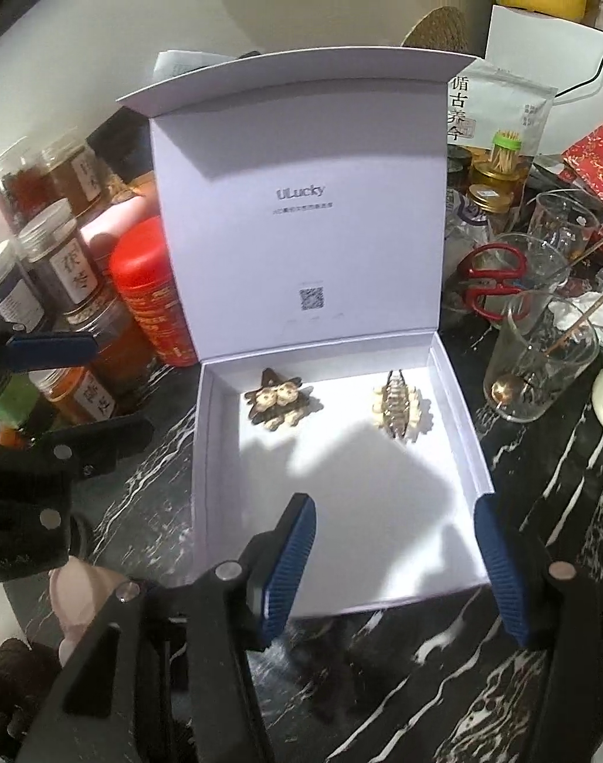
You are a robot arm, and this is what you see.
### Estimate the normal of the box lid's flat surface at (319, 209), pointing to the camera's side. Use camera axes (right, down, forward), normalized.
x=0.00, y=0.58, z=-0.82

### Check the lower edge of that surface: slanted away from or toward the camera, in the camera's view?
away

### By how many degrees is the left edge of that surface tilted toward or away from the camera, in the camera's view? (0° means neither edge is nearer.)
1 degree toward

